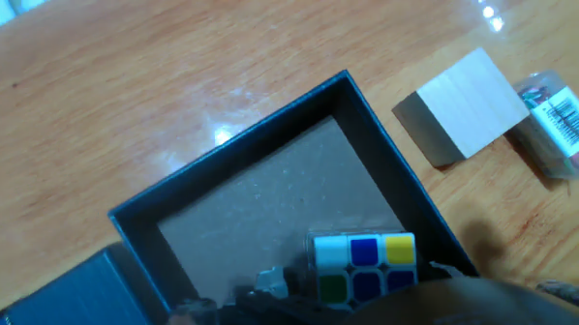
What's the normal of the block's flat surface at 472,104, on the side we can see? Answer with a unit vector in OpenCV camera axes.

[0.04, -0.11, -0.99]

